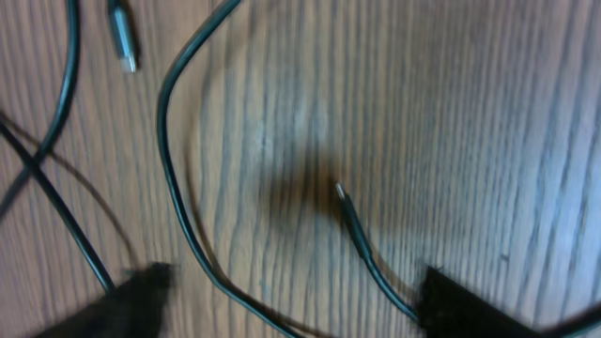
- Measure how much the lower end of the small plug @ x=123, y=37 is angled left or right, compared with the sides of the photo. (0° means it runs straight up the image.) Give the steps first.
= Ends: lower x=131, y=72; upper x=114, y=0
Result: Right by 13 deg
